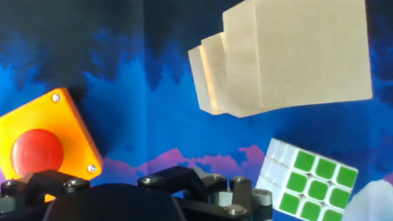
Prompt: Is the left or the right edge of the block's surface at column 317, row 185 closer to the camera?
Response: Left

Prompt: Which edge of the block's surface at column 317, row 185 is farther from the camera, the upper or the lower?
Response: Lower

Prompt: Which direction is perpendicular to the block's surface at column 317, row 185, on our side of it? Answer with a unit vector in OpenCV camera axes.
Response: x=0.17, y=0.07, z=-0.98

